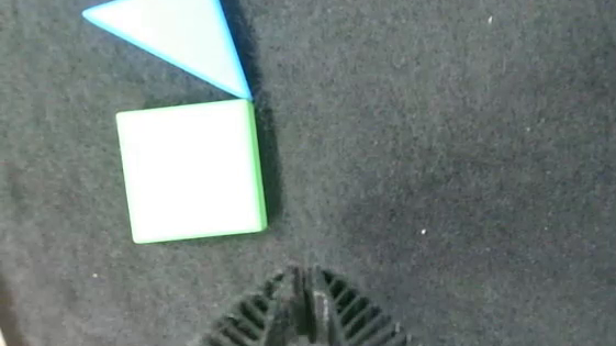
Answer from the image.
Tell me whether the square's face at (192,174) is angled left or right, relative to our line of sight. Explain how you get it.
Normal (right, down, forward): x=-0.13, y=0.01, z=-0.99
Result: Left
